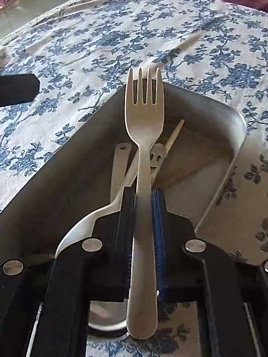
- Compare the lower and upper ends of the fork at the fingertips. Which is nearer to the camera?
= The lower end
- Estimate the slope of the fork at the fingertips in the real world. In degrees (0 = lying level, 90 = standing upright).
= 2 deg
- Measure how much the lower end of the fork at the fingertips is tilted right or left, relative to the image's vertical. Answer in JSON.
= {"direction": "none", "degrees": 0}
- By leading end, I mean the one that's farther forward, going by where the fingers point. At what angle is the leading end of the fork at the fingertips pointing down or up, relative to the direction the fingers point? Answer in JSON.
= {"direction": "up", "degrees": 33}
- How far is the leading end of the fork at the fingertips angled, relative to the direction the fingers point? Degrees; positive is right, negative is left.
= 0
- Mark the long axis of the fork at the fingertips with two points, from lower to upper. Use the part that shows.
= (143, 339) and (144, 67)
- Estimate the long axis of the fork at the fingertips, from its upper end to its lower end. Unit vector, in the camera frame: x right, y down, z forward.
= x=-0.03, y=0.84, z=-0.54
